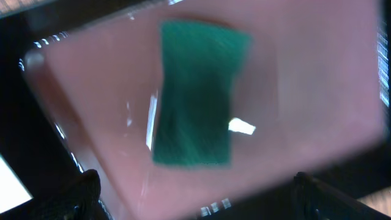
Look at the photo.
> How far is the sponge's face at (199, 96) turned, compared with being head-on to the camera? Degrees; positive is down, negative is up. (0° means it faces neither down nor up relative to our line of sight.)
12
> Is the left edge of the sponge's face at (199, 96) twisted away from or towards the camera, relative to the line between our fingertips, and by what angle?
7 deg towards the camera
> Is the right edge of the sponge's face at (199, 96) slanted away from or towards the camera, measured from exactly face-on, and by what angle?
8 deg away from the camera
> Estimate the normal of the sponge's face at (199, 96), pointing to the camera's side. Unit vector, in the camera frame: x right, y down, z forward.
(0.12, 0.26, -0.96)
